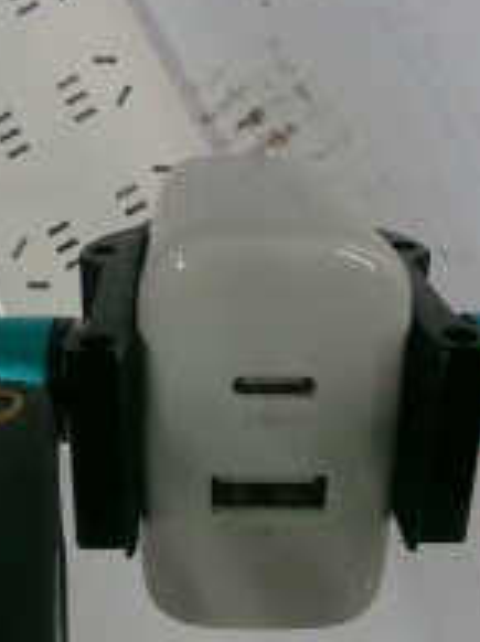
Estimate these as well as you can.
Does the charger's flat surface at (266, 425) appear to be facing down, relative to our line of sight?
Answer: yes
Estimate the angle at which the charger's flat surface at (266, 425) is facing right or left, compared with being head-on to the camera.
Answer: right by 8 degrees
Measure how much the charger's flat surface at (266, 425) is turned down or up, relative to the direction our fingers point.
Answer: up by 2 degrees
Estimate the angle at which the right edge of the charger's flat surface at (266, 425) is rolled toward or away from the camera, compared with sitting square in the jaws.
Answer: 0 degrees
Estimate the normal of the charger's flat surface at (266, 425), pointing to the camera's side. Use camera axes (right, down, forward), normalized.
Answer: [0.09, 0.37, -0.92]
